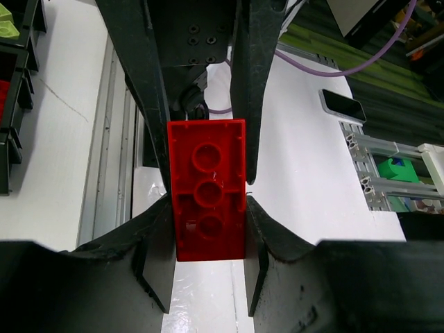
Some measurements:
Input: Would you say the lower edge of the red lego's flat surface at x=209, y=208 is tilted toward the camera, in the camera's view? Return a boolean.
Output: false
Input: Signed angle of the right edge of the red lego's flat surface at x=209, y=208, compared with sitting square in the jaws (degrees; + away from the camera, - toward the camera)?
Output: 2
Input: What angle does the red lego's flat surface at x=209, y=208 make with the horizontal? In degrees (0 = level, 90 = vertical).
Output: 43°
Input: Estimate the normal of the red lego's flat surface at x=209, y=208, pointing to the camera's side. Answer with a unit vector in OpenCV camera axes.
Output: (0.03, 0.15, -0.99)
